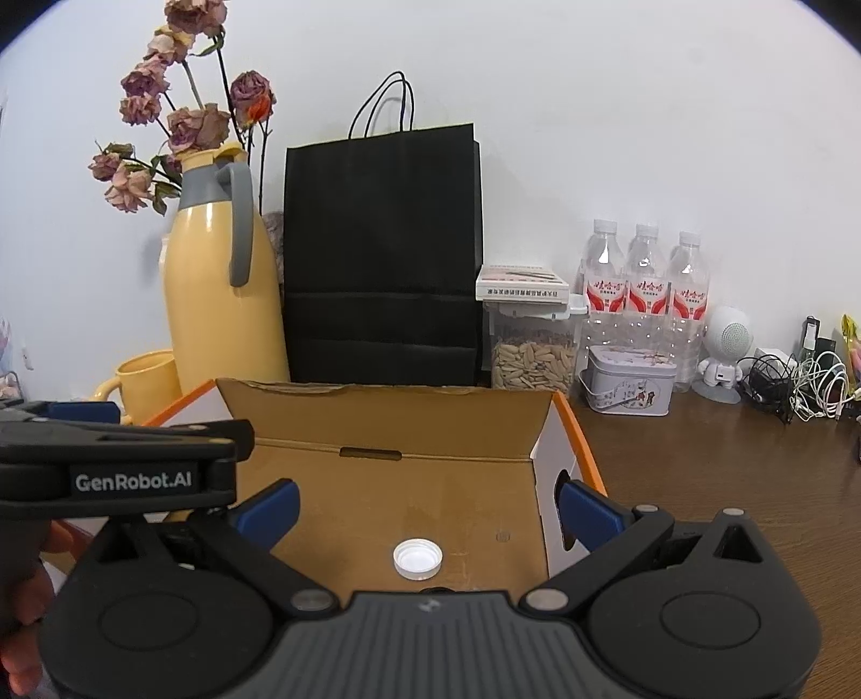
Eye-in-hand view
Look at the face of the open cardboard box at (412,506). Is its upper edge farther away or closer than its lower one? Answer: farther away
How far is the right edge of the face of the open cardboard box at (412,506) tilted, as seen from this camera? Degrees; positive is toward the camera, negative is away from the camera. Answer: 4
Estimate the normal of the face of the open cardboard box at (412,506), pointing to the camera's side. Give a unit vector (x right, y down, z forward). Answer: x=-0.02, y=-0.95, z=-0.32
